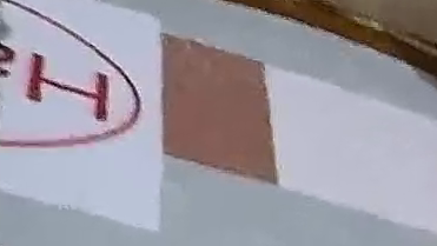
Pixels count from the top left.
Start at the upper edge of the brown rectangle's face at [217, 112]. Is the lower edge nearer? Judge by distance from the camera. yes
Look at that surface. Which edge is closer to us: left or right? left
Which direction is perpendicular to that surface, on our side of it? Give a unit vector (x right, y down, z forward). x=0.38, y=-0.70, z=-0.60
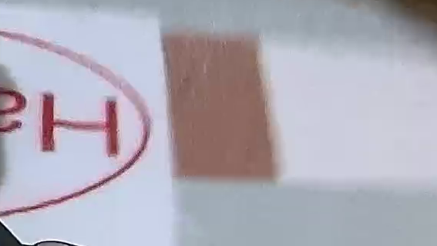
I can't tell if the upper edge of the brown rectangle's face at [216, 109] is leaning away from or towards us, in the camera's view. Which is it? away
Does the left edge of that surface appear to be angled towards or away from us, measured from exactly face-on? towards
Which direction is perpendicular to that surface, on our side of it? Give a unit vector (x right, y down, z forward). x=0.31, y=-0.50, z=-0.81
